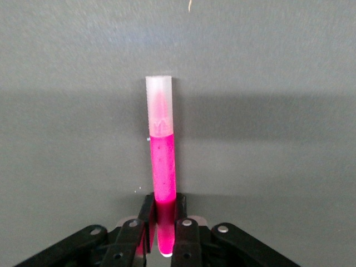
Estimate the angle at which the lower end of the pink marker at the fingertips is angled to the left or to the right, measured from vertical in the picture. 2 deg to the right
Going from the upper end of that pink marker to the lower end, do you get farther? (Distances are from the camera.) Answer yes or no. Yes
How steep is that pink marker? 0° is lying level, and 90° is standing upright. 1 deg
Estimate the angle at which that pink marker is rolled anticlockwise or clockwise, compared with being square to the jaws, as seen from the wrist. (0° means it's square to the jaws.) 0 deg
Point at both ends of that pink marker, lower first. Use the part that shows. (167, 256) and (159, 76)
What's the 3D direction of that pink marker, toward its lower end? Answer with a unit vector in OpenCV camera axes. (0.02, 0.96, 0.28)
